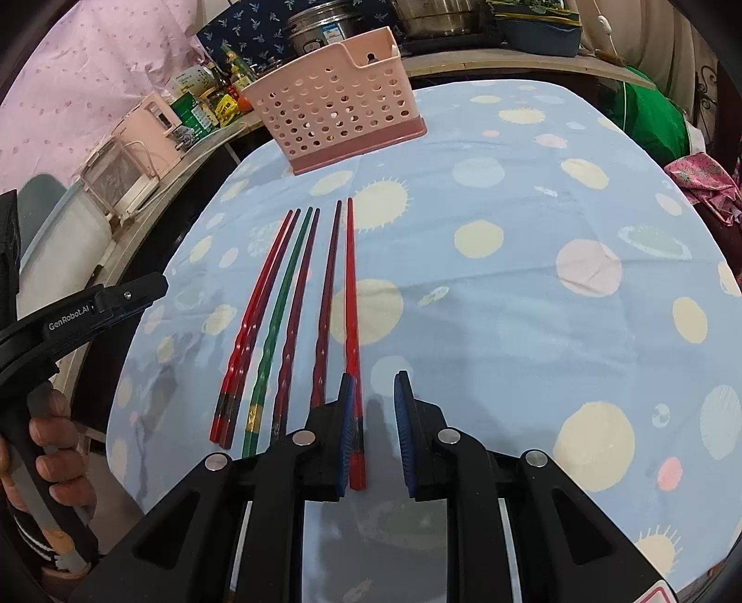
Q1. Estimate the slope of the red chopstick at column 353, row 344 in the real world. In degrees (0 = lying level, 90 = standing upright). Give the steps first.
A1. Ends: upper column 348, row 198; lower column 361, row 489
Axis, lower to upper (right, down, forward): x=-0.07, y=-0.80, z=0.59
Up: x=-0.35, y=-0.54, z=-0.77
Result: 0 degrees

